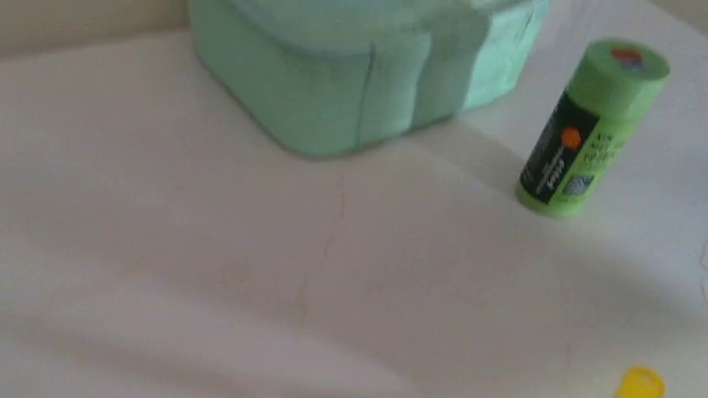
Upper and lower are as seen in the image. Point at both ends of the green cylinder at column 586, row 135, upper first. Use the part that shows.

column 642, row 45 and column 539, row 212

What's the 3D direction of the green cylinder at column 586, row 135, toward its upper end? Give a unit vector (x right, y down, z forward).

(0.18, -0.76, -0.63)

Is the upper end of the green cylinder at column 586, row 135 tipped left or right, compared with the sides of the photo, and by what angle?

32° right

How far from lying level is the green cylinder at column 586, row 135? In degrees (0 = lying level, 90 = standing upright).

88°

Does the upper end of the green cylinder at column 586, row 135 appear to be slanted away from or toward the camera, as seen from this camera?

toward the camera

